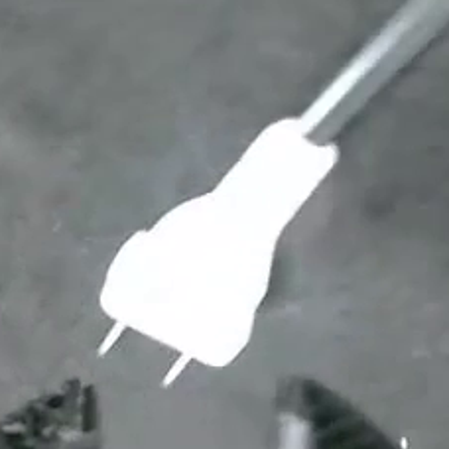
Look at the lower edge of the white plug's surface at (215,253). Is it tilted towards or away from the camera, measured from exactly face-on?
Away.
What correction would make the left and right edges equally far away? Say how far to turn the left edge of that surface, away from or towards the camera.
Turn it towards the camera by 9 degrees.
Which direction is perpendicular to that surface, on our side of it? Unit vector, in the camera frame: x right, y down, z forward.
[-0.12, 0.61, -0.78]
